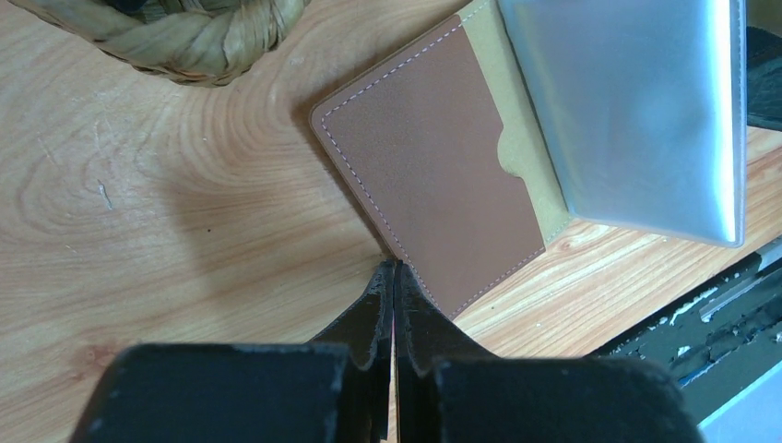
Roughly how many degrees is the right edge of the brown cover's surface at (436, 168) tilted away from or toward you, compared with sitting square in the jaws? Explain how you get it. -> Normal (right, down, forward): x=0.37, y=0.26, z=-0.89
Line between the fingertips: x=1.00, y=0.01, z=-0.01
Result: away from me by 22°
